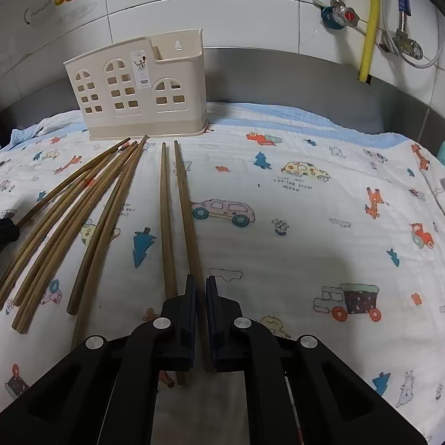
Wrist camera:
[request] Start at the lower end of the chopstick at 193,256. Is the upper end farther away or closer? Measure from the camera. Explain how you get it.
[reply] Ends: upper 177,140; lower 211,371
Axis, lower to upper (right, down, forward): [-0.21, -0.76, 0.62]
Result: Farther away
